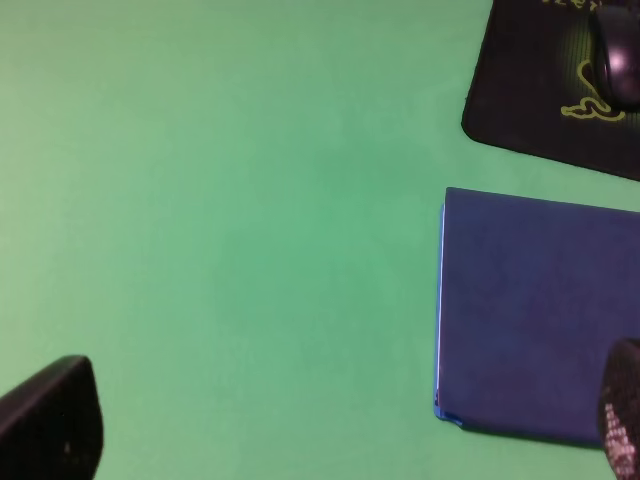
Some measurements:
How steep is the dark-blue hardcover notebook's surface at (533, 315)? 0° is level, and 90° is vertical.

2°

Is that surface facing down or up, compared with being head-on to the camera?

up

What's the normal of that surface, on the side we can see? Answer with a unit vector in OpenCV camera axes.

(0.02, -0.48, -0.87)

